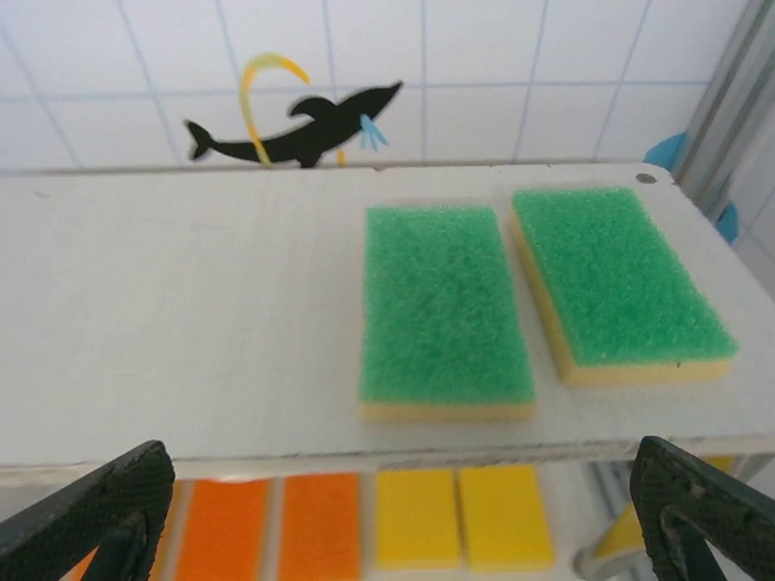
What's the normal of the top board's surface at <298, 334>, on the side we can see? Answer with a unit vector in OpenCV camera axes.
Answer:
(-0.01, -0.69, -0.72)
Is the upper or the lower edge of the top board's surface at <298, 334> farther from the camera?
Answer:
upper
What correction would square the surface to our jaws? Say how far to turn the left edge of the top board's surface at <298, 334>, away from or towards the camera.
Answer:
turn it away from the camera by 1 degree
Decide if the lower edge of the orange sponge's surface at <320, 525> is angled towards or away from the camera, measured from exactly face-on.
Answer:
towards
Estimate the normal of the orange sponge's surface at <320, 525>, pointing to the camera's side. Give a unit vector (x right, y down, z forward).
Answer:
(-0.01, -0.69, -0.73)
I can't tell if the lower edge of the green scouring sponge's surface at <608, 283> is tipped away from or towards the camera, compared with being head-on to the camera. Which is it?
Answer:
towards
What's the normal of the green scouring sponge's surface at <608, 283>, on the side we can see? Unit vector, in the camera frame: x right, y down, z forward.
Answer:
(-0.02, -0.68, -0.74)
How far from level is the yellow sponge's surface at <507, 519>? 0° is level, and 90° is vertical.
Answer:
4 degrees
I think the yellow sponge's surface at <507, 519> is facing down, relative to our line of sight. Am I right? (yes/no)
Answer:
no
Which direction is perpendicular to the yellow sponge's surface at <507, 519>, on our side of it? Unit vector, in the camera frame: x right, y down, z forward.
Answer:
(0.02, -0.64, -0.77)
